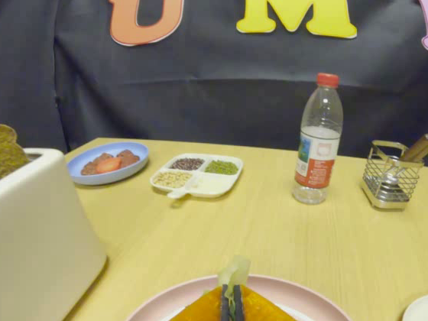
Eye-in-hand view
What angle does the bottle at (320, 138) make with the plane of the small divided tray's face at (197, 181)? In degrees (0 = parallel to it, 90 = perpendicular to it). 84 deg.
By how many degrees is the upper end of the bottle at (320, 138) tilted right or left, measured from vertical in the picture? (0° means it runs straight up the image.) 9 deg right.
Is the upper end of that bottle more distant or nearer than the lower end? Nearer.
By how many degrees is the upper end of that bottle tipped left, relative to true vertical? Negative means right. 0
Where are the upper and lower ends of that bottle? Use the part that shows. (328, 73) and (307, 204)
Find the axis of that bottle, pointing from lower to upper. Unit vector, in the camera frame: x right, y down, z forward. (0.02, -0.95, -0.31)
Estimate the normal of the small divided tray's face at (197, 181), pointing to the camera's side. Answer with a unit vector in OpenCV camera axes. (-0.01, -0.91, -0.41)
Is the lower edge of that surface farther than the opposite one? No.
